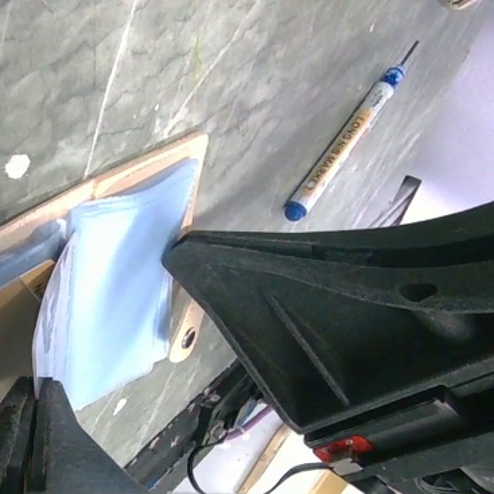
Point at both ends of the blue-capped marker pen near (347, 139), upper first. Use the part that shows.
(419, 41) and (289, 220)
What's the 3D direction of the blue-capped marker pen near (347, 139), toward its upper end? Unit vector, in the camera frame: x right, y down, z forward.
x=0.52, y=-0.76, z=0.39
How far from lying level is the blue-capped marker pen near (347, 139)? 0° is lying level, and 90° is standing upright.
1°.
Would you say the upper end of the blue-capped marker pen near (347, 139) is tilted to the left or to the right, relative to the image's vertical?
To the right.
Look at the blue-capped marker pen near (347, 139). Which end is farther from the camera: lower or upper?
The upper end.
